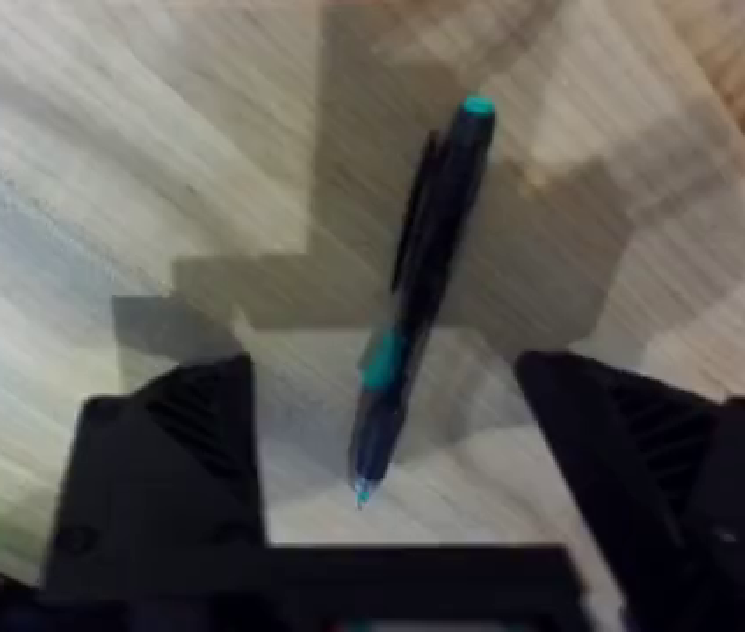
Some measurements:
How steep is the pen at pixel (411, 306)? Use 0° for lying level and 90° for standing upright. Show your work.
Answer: Ends: upper (471, 95); lower (355, 504)
Axis, lower to upper (right, down, forward): (0.20, -0.83, -0.52)
Up: (0.20, 0.54, -0.82)
Result: 1 degree.
